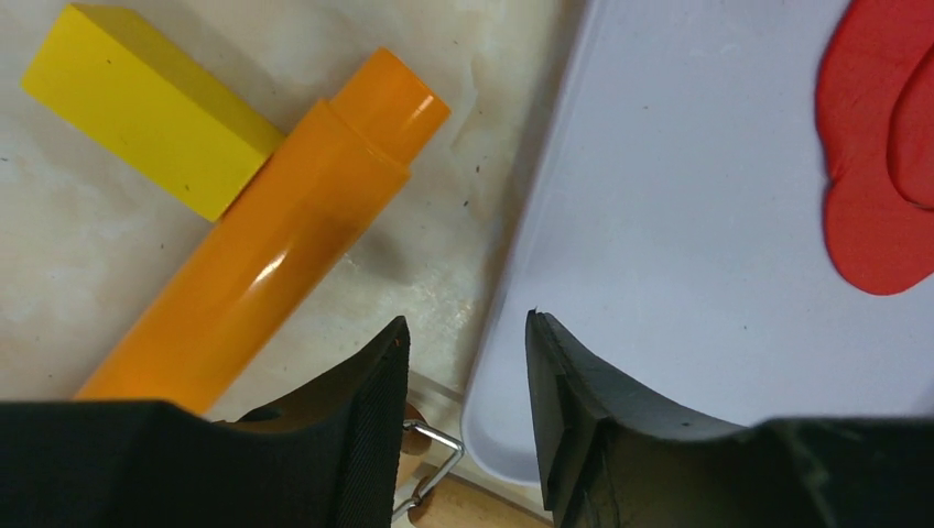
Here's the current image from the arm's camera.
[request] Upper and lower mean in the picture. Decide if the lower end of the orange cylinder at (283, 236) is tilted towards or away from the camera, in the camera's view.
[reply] away from the camera
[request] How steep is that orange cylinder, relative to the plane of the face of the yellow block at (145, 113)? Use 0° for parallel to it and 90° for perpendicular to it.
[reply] 2°
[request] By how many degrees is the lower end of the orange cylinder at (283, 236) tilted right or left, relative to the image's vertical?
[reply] left by 39°
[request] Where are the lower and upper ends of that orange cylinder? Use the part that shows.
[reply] (129, 426) and (416, 76)
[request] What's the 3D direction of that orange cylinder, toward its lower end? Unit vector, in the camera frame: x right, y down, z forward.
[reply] [-0.67, 0.71, 0.20]
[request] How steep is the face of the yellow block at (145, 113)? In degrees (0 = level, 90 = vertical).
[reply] 2°
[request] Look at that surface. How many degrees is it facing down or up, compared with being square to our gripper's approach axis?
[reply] up by 26°
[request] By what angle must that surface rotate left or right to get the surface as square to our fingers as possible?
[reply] turn it left by 7°
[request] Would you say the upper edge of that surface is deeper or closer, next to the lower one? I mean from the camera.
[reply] closer
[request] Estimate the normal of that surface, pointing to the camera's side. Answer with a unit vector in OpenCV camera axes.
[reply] [0.09, 0.41, -0.91]
